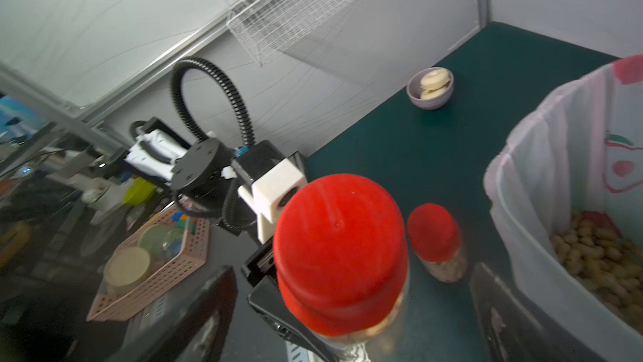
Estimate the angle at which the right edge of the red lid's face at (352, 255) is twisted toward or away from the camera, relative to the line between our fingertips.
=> Toward by 4°
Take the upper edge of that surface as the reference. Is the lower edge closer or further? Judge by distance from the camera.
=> Closer
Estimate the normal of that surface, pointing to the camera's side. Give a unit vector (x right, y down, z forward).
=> [-0.17, -0.53, -0.83]
